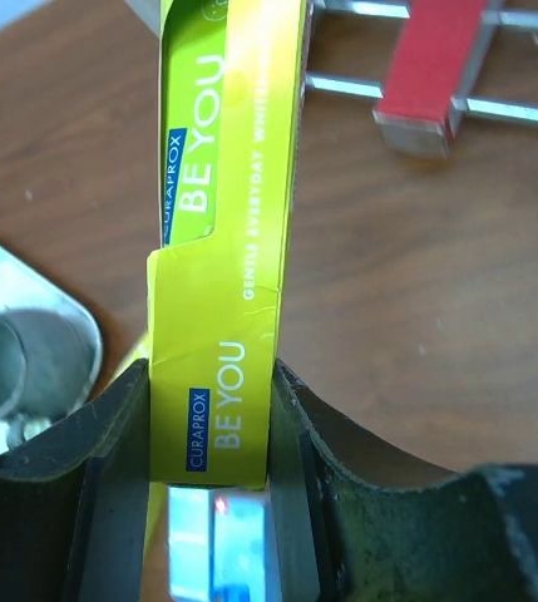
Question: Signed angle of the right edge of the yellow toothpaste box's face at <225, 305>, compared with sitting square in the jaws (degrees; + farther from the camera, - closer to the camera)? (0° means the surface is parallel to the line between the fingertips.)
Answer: -2

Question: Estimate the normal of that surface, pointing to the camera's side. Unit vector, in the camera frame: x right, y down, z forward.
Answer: x=0.07, y=0.13, z=-0.99

